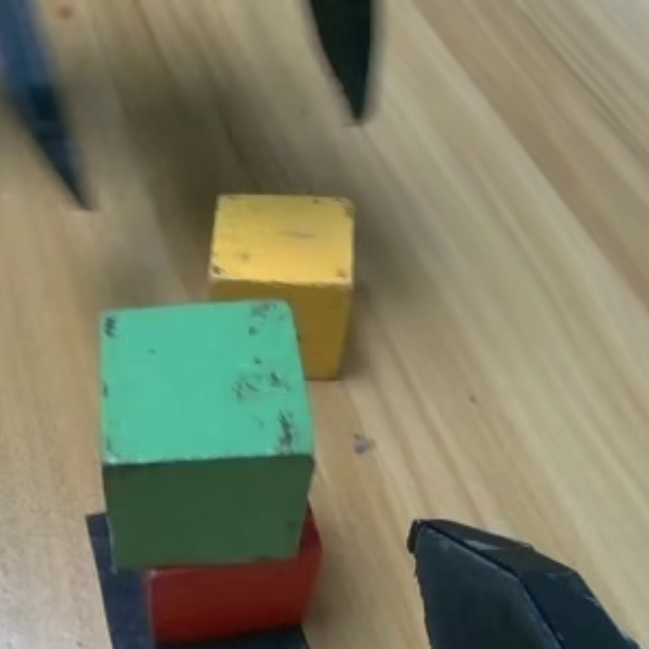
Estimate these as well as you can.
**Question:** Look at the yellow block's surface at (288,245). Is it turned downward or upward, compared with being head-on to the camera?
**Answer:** Upward

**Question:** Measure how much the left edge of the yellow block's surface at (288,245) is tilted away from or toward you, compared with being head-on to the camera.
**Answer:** 7° toward me

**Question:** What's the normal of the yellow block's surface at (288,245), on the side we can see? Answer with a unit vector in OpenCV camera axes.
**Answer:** (0.12, -0.70, -0.70)

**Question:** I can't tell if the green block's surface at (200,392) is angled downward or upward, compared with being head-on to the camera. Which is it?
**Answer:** Upward

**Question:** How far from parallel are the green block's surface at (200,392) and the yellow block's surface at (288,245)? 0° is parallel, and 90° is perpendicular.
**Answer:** 2°

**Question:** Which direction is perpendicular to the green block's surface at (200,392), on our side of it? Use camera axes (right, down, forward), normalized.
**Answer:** (0.14, -0.69, -0.71)

